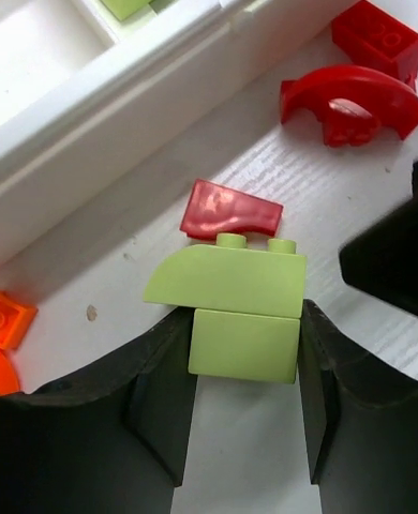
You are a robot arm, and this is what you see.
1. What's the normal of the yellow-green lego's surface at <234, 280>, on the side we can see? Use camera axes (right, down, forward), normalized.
[-0.13, -0.09, -0.99]
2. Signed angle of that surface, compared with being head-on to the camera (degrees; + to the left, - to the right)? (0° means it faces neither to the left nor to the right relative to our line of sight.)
4
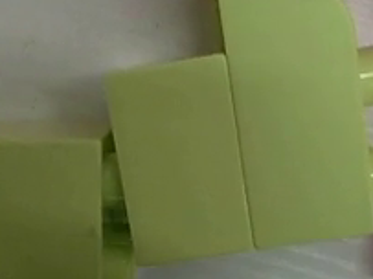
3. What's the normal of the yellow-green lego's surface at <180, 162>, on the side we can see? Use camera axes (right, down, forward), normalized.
[-0.03, 0.12, -0.99]
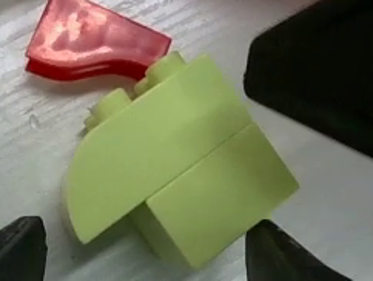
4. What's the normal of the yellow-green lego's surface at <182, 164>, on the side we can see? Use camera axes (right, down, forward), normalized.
[0.22, -0.12, -0.97]
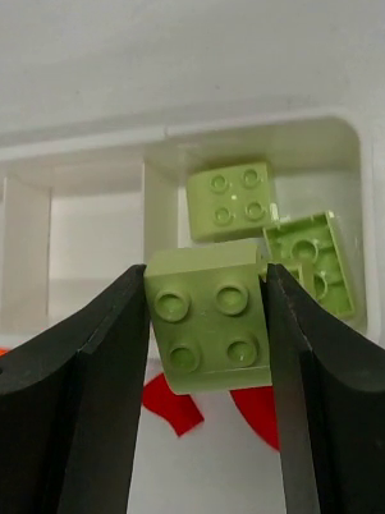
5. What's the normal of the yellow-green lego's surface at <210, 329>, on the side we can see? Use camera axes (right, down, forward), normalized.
[-0.04, 0.33, -0.94]
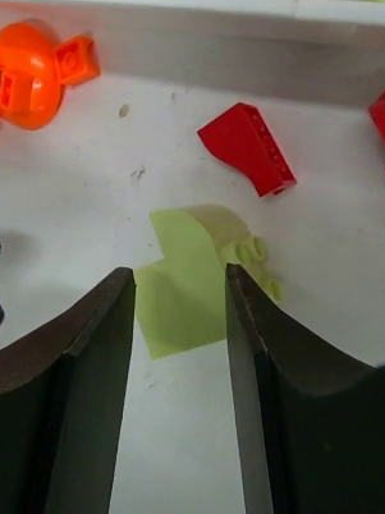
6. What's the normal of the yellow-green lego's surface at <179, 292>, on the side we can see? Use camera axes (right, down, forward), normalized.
[-0.46, 0.10, -0.88]
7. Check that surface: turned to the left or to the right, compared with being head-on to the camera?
left
